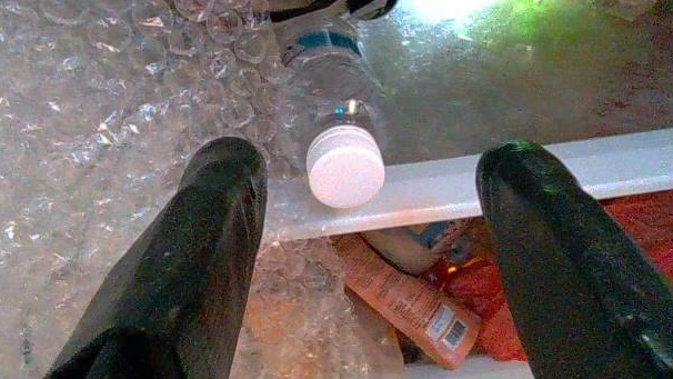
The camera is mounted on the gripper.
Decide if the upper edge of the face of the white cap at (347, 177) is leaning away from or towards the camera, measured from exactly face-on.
towards
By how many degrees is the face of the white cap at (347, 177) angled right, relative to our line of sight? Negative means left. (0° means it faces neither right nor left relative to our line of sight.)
16
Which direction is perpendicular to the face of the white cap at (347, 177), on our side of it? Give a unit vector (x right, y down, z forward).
(0.25, 0.21, -0.95)
